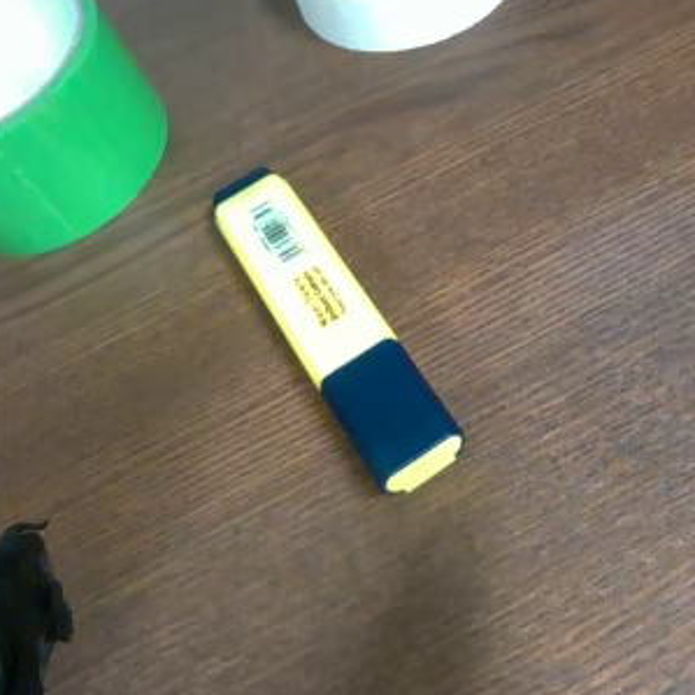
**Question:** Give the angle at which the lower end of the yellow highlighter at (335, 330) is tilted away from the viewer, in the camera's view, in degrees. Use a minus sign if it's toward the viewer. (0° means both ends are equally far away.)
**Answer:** -35

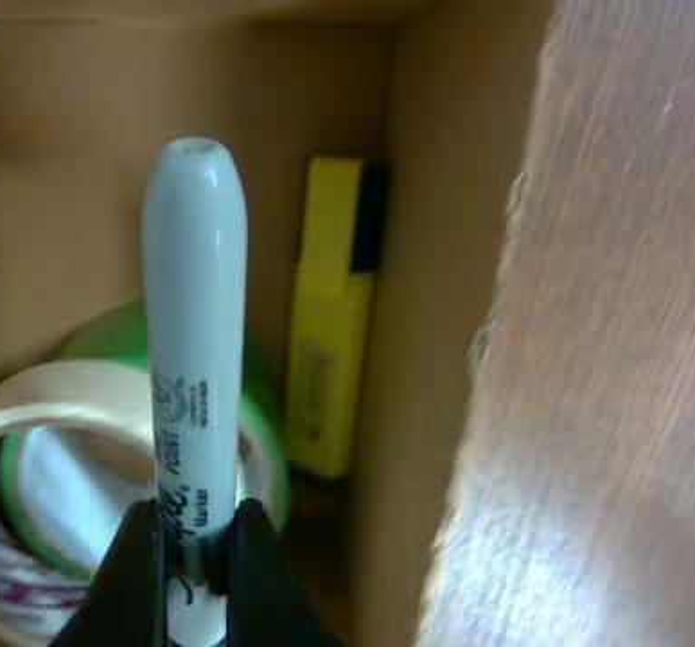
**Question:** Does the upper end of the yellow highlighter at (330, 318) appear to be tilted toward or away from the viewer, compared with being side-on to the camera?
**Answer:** toward

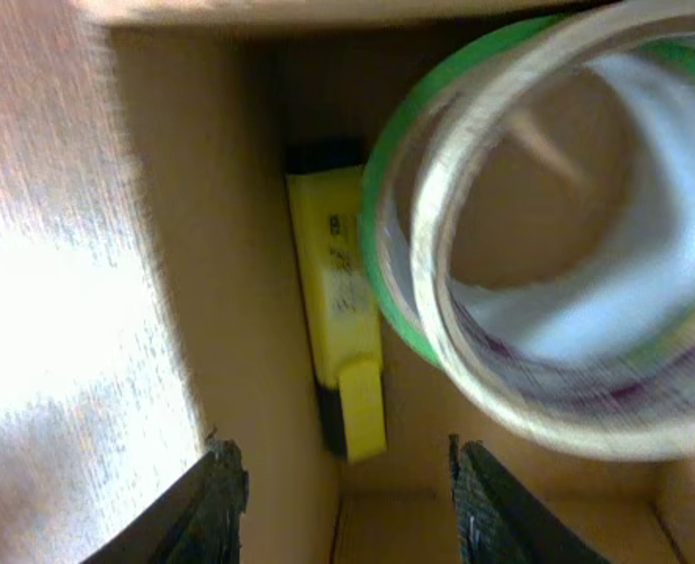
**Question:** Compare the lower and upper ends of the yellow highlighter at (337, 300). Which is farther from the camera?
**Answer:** lower

